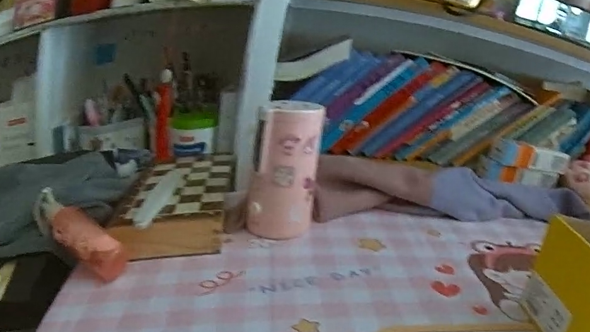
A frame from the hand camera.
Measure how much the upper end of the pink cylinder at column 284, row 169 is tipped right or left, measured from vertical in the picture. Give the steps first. Ends: upper column 296, row 101; lower column 276, row 238
Result: right by 8 degrees
